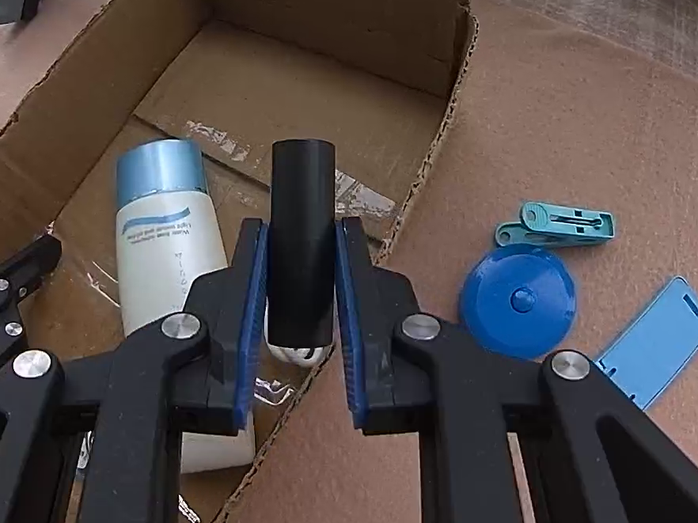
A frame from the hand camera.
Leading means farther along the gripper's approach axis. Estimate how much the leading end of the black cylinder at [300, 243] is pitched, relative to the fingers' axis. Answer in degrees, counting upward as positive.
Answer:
57
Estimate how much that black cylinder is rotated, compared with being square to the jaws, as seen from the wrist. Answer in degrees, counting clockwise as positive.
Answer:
0
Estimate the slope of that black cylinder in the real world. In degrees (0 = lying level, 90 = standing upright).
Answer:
16 degrees
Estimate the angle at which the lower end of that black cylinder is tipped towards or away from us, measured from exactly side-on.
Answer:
2 degrees towards
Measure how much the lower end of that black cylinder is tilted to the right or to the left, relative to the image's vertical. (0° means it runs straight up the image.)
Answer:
0 degrees
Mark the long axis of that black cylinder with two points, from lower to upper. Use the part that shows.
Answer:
[300, 347] and [301, 139]
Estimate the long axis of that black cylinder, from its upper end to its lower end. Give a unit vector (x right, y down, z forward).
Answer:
(0.01, 1.00, 0.01)
